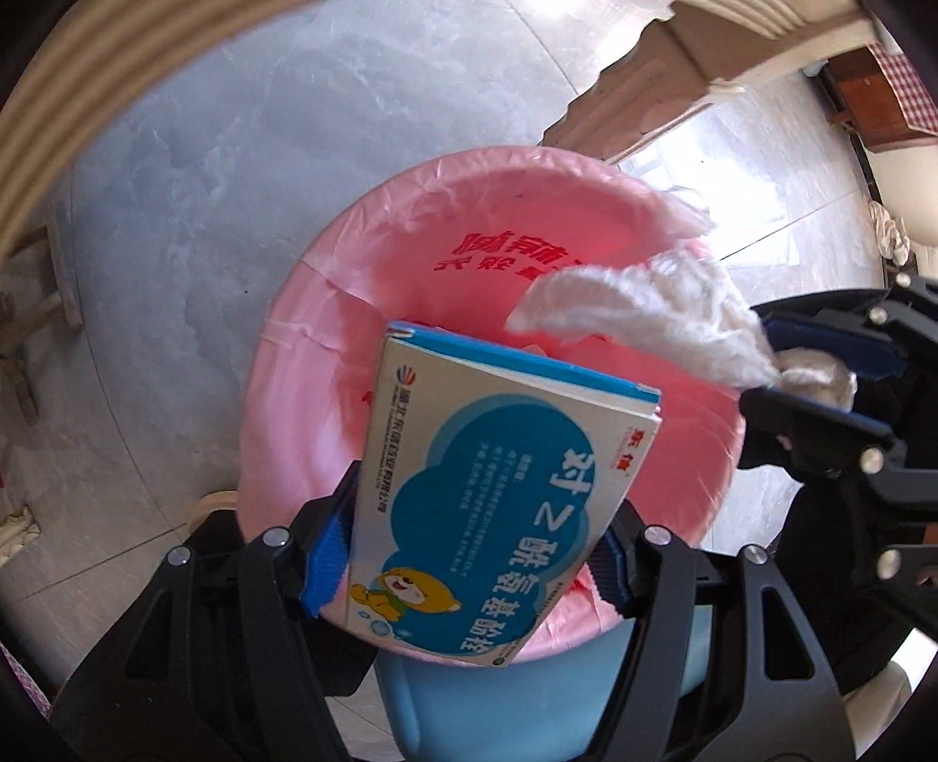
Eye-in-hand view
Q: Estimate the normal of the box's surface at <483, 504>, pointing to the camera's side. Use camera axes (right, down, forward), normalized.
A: [-0.12, 0.29, -0.95]
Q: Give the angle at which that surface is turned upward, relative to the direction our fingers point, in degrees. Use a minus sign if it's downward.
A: -1
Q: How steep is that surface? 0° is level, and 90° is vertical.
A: 22°
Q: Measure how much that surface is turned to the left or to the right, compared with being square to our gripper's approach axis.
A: 8° to the left
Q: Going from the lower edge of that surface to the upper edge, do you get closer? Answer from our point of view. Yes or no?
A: yes
